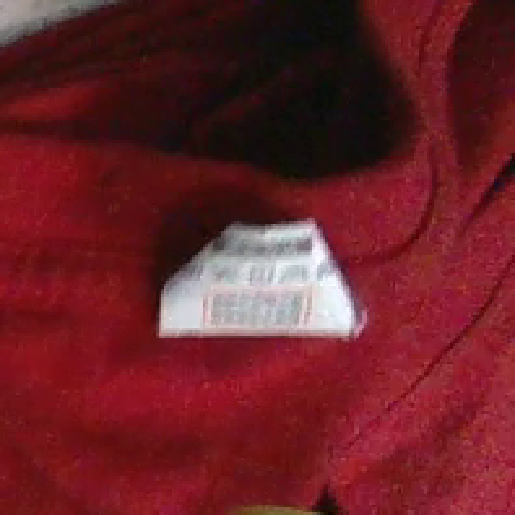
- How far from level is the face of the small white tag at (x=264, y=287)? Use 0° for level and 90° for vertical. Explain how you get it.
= Normal (right, down, forward): (0.11, 0.61, -0.78)
Up: (0.76, 0.23, -0.60)
Result: 45°
